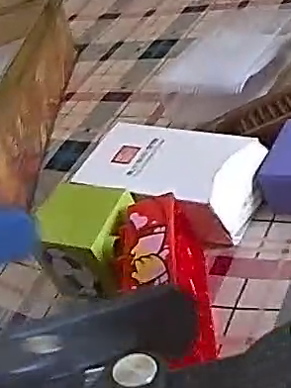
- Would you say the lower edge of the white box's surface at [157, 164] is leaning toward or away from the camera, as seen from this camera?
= toward
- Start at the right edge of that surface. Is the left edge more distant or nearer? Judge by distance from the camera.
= more distant
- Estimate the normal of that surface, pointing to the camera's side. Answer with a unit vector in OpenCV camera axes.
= (-0.38, -0.73, -0.56)
